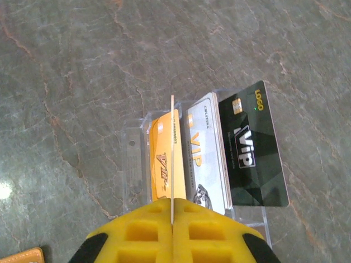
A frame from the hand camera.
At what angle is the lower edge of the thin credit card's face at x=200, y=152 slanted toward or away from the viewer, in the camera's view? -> 2 degrees toward
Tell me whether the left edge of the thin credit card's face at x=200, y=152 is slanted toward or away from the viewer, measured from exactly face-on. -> away
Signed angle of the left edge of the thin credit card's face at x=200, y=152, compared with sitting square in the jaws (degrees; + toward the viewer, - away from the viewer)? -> -53
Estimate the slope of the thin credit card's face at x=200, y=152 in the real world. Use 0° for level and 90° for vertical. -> 61 degrees
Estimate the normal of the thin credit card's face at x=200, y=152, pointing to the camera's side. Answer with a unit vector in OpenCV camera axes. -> x=-0.80, y=-0.08, z=-0.60
